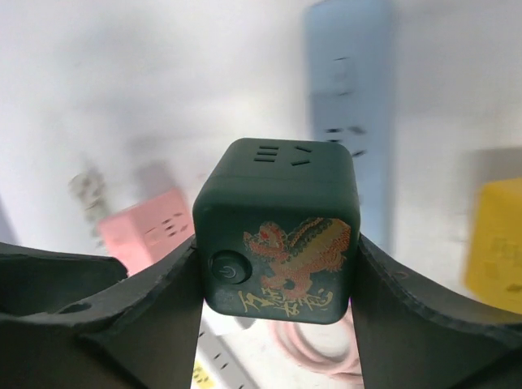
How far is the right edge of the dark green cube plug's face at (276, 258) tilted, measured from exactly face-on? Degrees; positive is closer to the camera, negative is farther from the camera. 8
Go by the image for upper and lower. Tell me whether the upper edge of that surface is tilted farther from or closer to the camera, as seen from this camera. closer to the camera
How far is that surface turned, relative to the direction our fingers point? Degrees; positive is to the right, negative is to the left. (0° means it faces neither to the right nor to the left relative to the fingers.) -6
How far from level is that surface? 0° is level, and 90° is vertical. 25 deg
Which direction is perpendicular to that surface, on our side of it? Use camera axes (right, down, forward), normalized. [-0.15, 0.43, -0.89]
